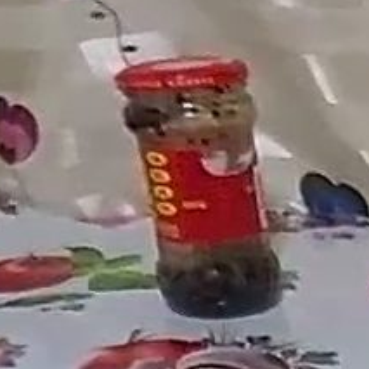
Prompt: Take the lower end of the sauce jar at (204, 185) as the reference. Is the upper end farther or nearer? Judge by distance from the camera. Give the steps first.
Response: Ends: upper (174, 55); lower (229, 318)
Axis, lower to upper (right, down, forward): x=-0.16, y=-0.95, z=-0.26
Result: Nearer

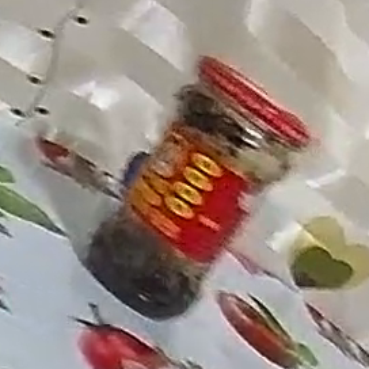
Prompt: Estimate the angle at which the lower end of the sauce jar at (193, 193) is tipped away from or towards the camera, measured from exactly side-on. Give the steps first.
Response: Ends: lower (127, 304); upper (255, 82)
Axis, upper to lower (right, down, forward): x=-0.51, y=0.83, z=0.22
Result: Away by 13 degrees

